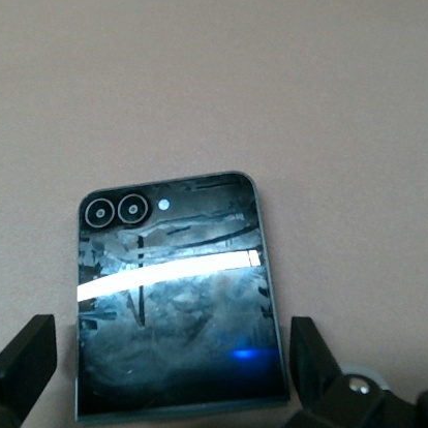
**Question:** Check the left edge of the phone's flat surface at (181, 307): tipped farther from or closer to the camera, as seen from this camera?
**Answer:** farther from the camera

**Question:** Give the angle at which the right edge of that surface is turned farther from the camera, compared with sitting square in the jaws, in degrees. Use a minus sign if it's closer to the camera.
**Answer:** -7

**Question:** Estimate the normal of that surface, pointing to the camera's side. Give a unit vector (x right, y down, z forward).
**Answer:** (-0.10, -0.27, -0.96)

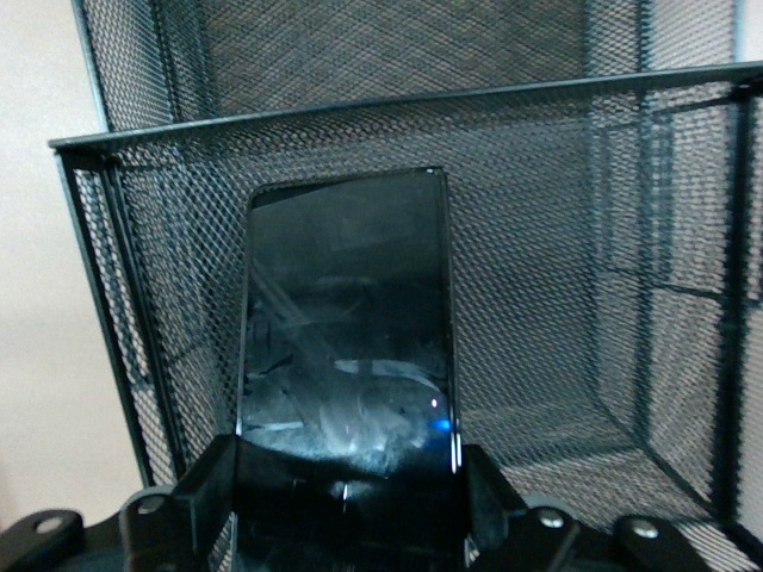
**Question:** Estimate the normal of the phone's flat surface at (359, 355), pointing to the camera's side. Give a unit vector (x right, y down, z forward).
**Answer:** (-0.12, -0.25, -0.96)

